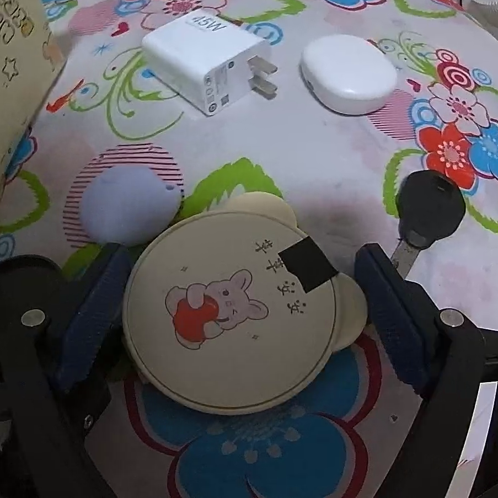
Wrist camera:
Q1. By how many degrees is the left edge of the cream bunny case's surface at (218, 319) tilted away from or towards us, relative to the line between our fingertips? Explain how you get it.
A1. Normal (right, down, forward): x=-0.05, y=-0.37, z=-0.93
Line between the fingertips: x=1.00, y=0.00, z=0.02
Result: Away by 4°.

